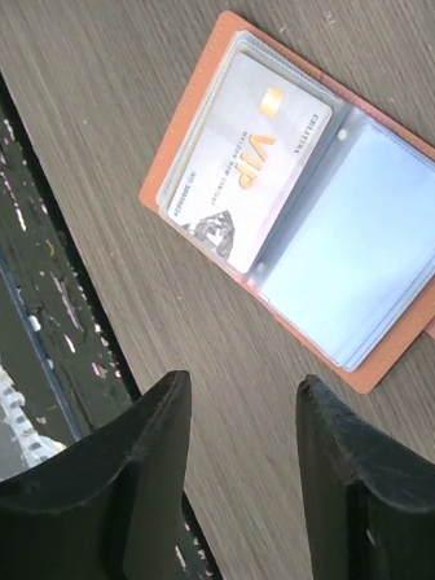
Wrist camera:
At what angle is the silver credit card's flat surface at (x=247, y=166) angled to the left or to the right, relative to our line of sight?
30 degrees to the left

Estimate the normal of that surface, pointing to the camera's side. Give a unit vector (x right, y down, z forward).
[-0.55, 0.18, -0.82]

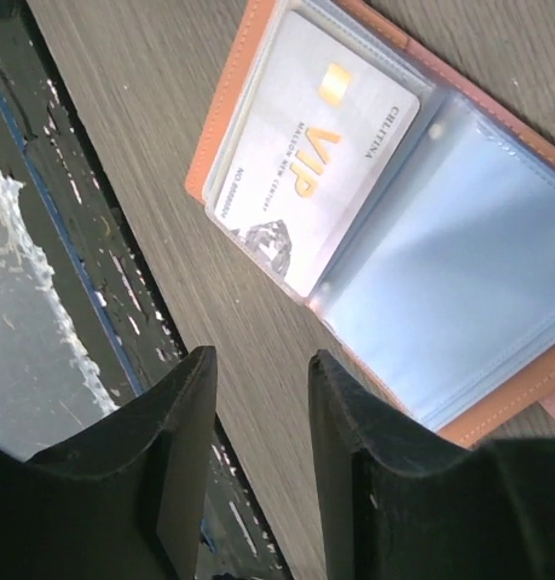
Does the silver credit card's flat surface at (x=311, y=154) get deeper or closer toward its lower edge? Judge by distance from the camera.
deeper

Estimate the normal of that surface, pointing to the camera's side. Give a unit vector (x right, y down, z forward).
[-0.62, 0.35, -0.71]

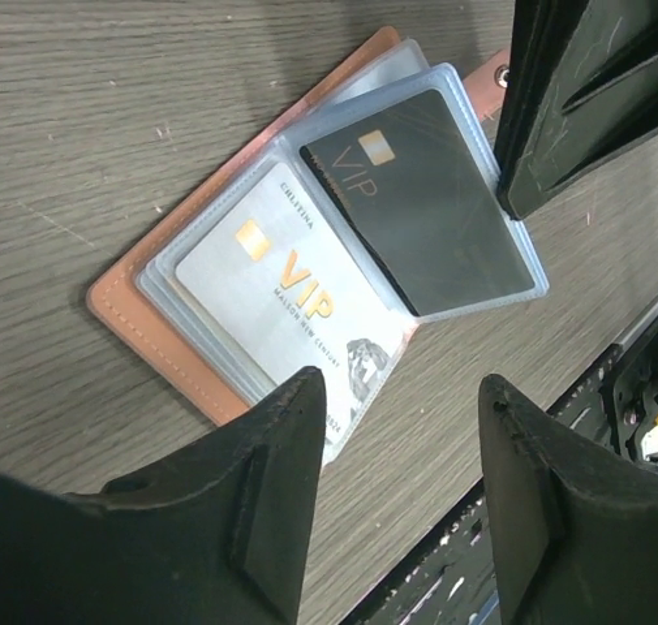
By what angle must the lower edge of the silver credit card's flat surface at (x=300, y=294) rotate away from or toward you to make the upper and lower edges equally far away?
turn it 1 degree away from me

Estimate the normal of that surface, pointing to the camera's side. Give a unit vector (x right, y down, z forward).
[0.65, 0.01, -0.76]

